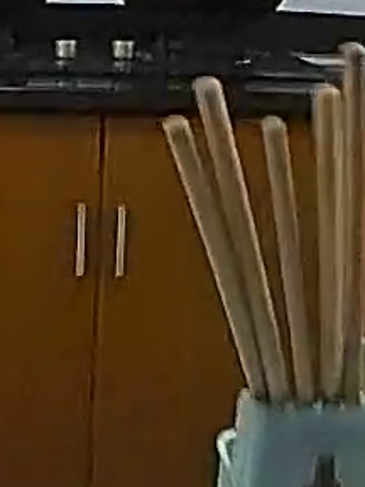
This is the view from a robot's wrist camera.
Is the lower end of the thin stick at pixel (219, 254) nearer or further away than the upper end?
further away
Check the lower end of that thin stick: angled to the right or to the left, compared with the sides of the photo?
right
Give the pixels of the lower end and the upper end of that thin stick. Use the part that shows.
(259, 394) and (176, 114)
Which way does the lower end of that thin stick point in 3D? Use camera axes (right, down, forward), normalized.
(0.26, 0.82, 0.51)
